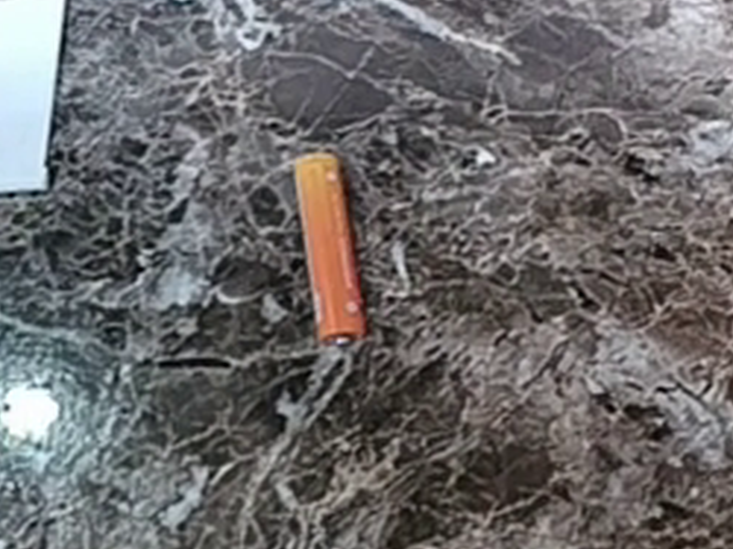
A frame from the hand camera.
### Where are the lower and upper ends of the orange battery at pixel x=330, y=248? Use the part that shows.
x=344, y=343 and x=315, y=154

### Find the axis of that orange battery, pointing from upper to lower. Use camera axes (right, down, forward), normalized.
[0.14, 0.93, -0.33]

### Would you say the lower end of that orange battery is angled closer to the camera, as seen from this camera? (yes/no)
Yes.

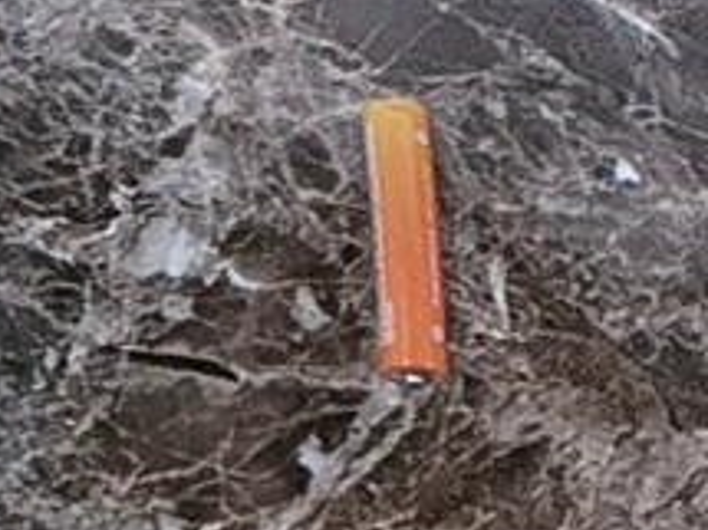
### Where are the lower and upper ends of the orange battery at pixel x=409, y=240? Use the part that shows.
x=416, y=381 and x=394, y=100

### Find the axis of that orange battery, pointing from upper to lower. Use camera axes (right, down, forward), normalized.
[0.01, 0.93, -0.38]

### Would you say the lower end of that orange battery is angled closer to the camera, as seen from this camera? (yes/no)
Yes.

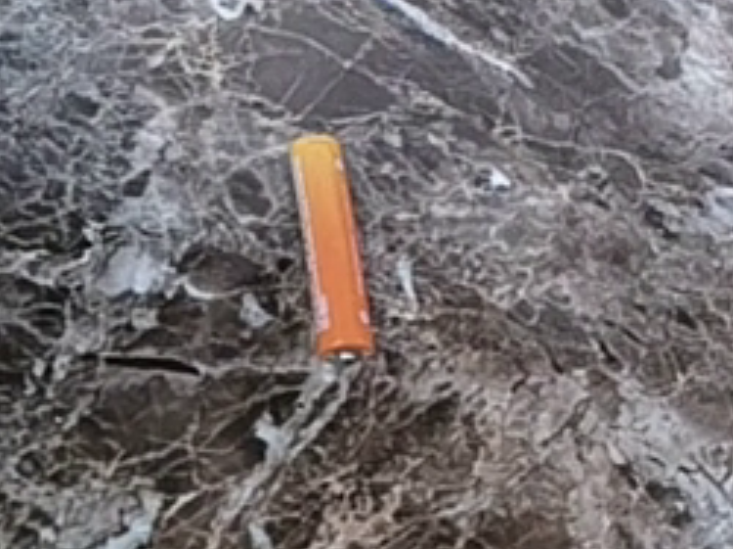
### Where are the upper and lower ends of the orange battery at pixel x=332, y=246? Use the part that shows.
x=314, y=135 and x=346, y=358

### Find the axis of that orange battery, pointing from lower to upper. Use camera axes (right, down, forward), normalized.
[-0.11, -0.90, 0.42]

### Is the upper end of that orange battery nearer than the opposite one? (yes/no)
No.

